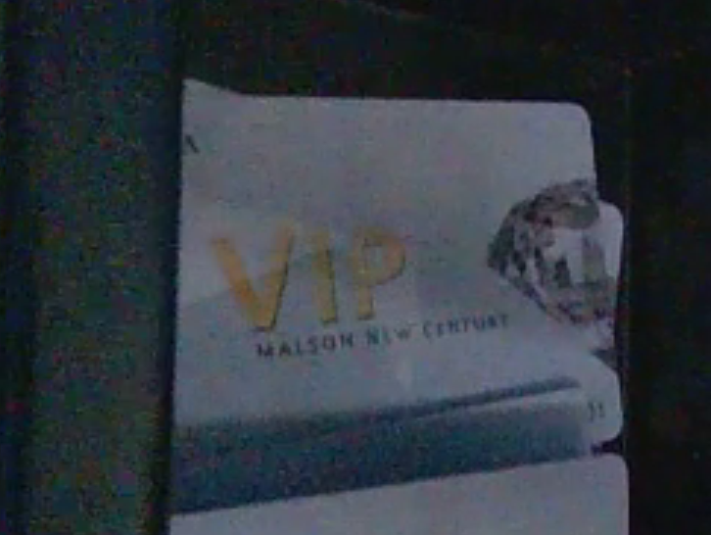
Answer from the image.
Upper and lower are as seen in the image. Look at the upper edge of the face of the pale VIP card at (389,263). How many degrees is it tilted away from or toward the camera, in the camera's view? 7 degrees away.
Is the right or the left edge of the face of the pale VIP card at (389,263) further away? Right.
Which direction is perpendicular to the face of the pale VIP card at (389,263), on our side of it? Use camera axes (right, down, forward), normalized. x=0.45, y=-0.11, z=-0.89
